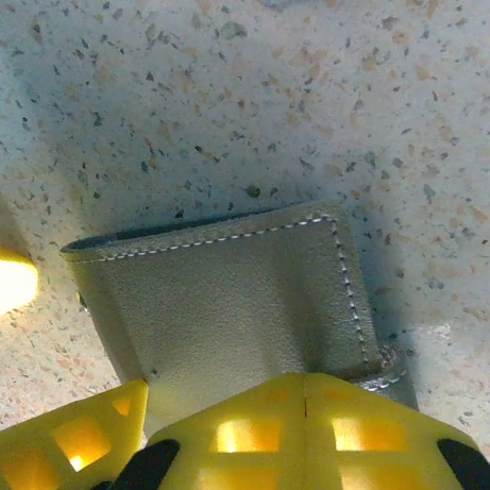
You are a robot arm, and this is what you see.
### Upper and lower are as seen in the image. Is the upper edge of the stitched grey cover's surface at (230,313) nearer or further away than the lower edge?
nearer

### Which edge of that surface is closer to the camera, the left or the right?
the right edge

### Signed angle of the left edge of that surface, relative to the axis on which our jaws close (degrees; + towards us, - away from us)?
-13

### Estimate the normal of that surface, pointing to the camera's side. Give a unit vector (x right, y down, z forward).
x=-0.34, y=0.35, z=-0.87

